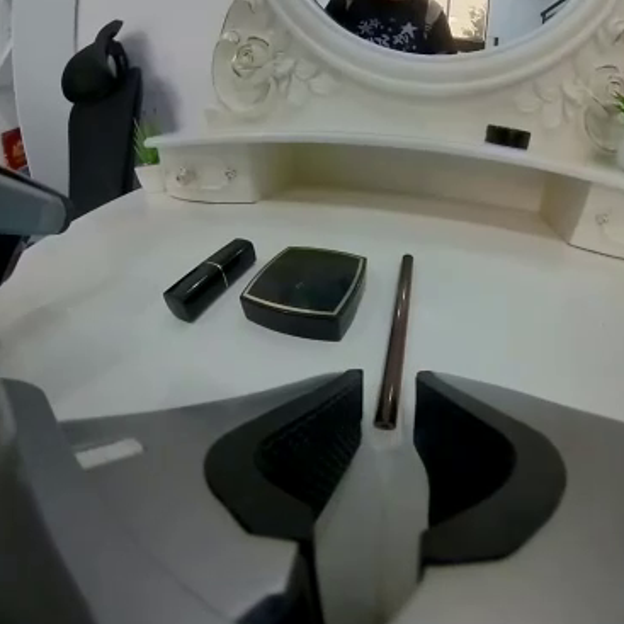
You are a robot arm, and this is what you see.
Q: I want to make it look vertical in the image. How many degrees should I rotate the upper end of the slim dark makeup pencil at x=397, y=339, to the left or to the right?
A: turn it 8° left
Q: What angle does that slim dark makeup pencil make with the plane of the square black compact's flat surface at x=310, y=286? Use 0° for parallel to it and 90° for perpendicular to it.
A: 1°
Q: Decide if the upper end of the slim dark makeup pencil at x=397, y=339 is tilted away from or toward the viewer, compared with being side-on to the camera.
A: away
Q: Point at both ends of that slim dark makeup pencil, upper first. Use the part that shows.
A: x=408, y=255 and x=384, y=429
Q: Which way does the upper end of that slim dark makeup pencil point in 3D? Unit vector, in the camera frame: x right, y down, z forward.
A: [0.35, -0.71, 0.61]
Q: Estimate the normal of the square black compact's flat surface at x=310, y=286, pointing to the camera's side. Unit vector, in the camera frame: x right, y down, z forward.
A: [-0.13, -0.70, -0.70]
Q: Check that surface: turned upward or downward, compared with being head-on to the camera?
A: up
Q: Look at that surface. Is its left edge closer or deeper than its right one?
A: deeper
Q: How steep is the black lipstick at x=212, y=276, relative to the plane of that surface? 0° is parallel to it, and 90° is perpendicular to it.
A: 0°
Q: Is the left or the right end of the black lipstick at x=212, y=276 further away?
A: right
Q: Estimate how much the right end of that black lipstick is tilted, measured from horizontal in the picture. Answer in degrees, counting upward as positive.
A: 40
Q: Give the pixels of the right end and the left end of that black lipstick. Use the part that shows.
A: x=252, y=244 and x=171, y=312
